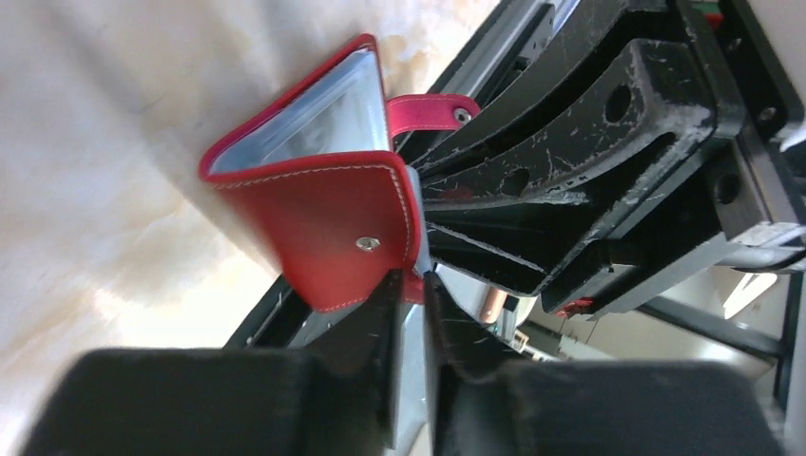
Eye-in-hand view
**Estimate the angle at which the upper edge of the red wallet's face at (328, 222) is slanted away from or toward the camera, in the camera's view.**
Toward the camera by 52 deg

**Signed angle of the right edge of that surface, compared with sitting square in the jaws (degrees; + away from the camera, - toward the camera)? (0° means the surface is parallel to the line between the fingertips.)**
-4

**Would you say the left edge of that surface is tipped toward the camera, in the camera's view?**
No

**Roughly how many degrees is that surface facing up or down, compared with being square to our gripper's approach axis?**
Down by 2 deg

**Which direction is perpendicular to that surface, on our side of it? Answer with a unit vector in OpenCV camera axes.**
[-0.07, 0.79, -0.61]

